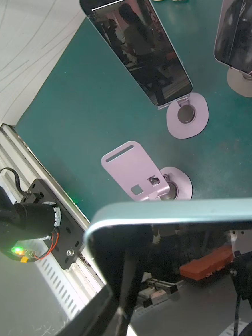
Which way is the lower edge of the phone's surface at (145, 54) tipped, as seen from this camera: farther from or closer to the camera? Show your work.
Normal (right, down, forward): (-0.14, 0.82, -0.56)
Result: farther

